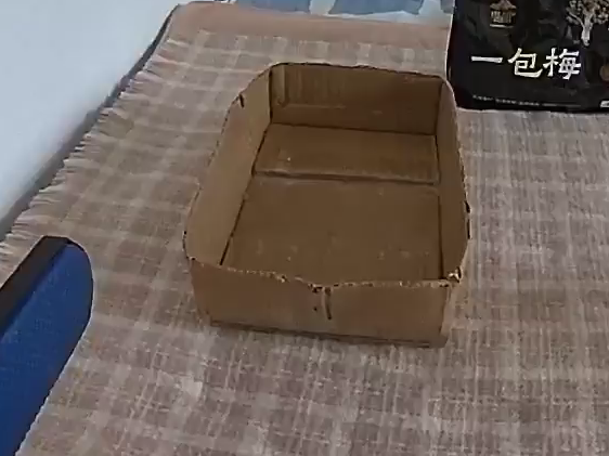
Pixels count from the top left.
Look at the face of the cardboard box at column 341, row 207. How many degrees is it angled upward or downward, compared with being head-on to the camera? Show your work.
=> Normal (right, down, forward): [-0.03, -0.74, -0.67]
Result: upward by 50 degrees
